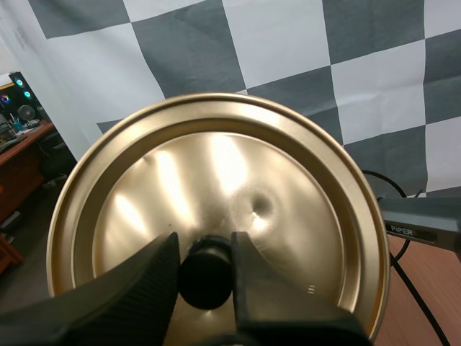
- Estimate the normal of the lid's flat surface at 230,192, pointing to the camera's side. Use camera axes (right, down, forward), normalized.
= x=-0.06, y=-0.06, z=-1.00
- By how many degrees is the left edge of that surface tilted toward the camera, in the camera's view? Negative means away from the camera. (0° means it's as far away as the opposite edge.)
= -3
